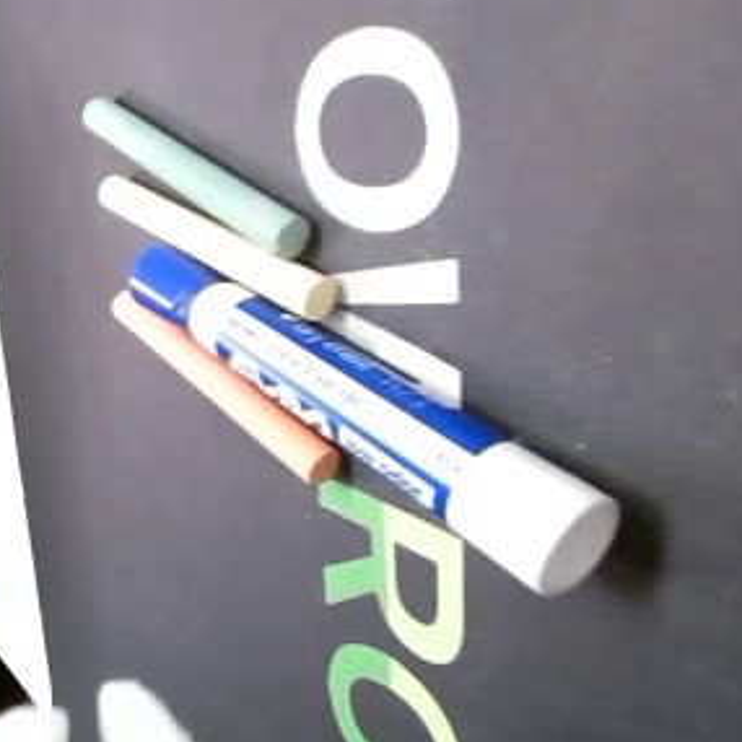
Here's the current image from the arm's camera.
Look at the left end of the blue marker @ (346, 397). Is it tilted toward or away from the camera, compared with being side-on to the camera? away
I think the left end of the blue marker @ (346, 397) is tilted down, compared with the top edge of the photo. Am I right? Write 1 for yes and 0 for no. 0
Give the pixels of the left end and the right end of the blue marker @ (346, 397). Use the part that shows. (139, 260) and (596, 563)
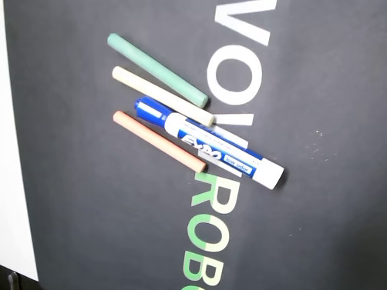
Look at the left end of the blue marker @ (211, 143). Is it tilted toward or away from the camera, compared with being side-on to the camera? away
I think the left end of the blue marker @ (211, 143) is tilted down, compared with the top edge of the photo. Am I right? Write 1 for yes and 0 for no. 0
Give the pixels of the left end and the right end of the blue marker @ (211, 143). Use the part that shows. (136, 102) and (279, 179)
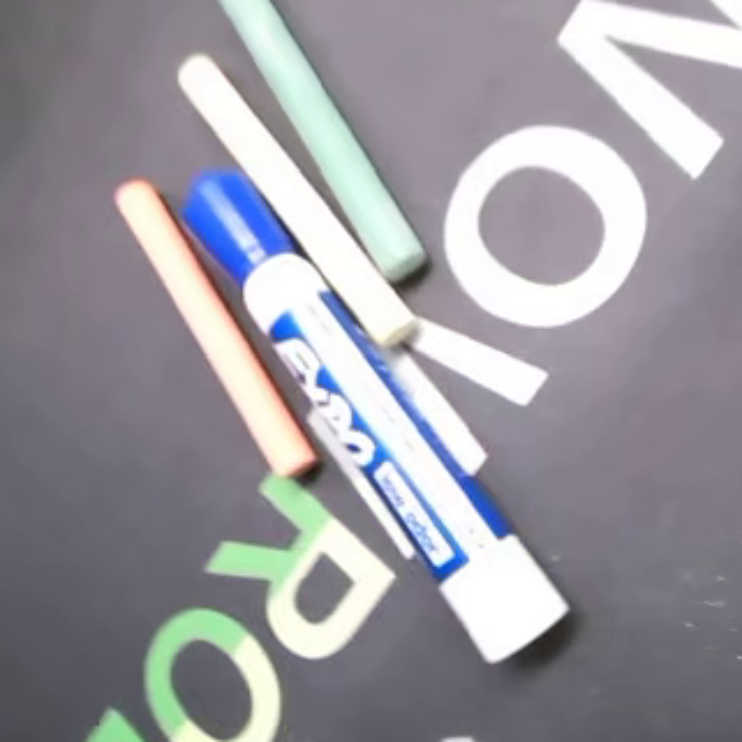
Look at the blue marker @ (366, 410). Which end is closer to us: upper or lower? lower
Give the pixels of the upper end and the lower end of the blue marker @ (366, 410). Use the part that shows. (198, 178) and (533, 640)
